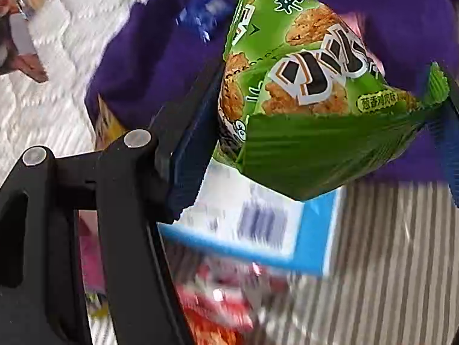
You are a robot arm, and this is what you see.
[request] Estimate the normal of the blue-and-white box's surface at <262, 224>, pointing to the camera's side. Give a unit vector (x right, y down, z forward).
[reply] x=-0.30, y=-0.28, z=-0.91
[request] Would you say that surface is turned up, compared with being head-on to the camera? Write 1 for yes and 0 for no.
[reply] 1
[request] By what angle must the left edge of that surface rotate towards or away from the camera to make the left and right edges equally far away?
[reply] turn it towards the camera by 13 degrees
